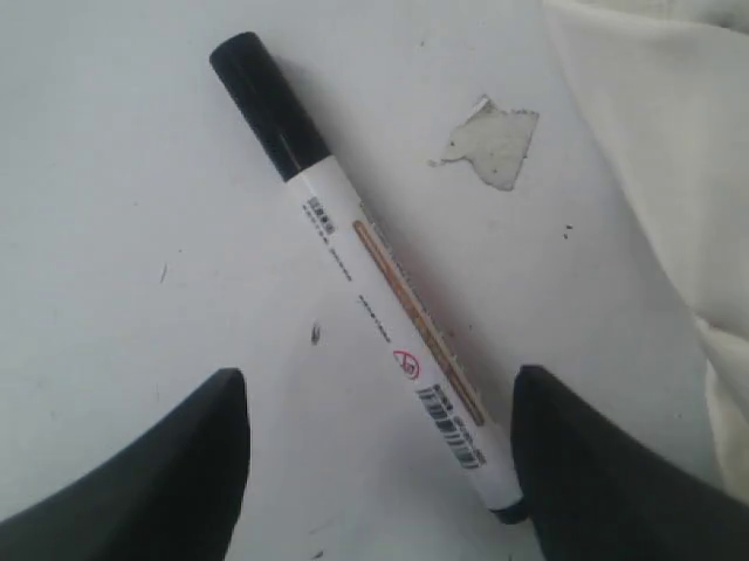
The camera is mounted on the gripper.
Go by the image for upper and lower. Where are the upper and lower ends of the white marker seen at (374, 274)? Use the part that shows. (228, 40) and (524, 518)
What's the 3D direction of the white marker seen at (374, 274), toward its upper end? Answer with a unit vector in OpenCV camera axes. (-0.52, -0.84, -0.14)
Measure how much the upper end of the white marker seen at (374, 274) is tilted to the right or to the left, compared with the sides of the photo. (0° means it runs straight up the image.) to the left by 32 degrees
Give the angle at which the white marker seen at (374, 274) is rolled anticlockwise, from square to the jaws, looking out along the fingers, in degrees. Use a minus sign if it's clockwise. 32
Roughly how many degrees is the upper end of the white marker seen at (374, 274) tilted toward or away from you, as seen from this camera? toward me by 9 degrees
